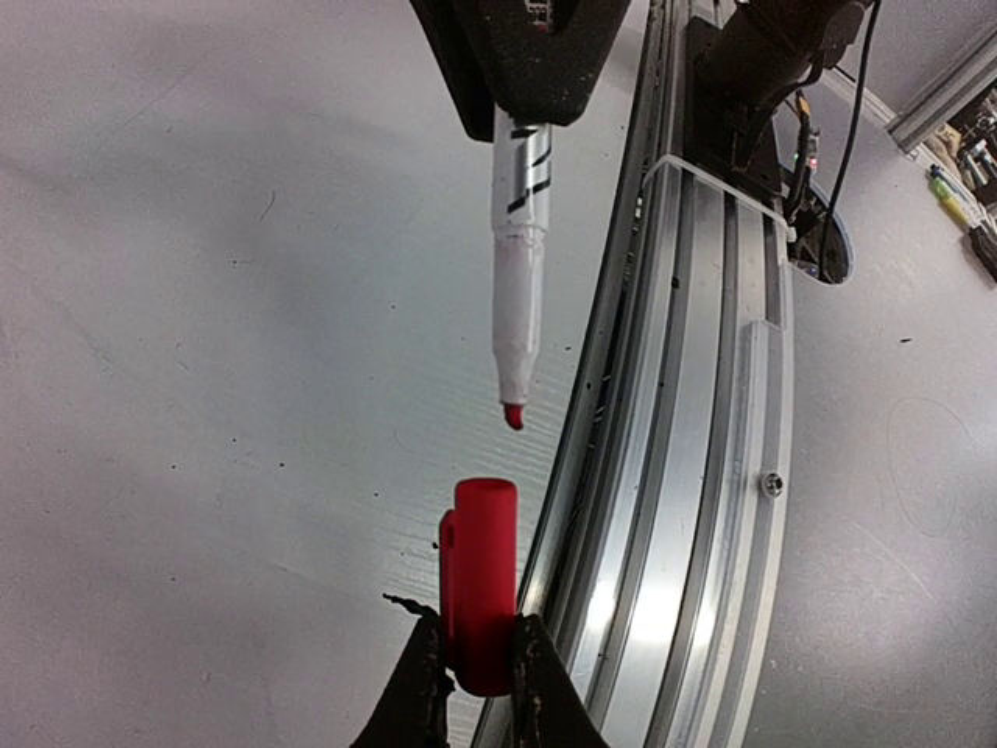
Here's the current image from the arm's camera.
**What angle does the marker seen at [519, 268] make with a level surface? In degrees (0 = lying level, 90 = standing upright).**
28°

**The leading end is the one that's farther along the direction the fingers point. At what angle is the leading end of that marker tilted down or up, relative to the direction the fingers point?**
up by 71°

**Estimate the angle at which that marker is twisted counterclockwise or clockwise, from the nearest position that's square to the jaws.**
clockwise by 2°

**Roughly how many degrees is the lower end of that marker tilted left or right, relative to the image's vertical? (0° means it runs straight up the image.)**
left by 1°

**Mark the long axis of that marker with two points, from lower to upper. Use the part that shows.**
[515, 429] and [522, 108]

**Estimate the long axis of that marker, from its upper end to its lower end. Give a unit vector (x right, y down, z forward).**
(-0.03, 0.99, 0.13)

